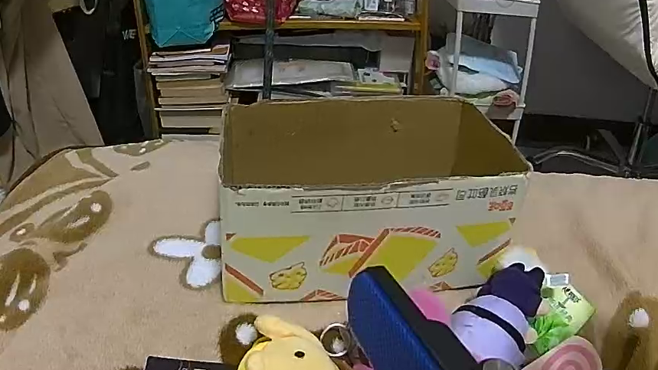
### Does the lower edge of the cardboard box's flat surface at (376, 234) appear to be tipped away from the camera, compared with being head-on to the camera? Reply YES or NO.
YES

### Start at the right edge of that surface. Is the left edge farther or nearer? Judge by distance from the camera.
Nearer

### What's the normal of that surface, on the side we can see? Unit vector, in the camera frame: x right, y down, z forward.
(0.16, 0.56, -0.81)

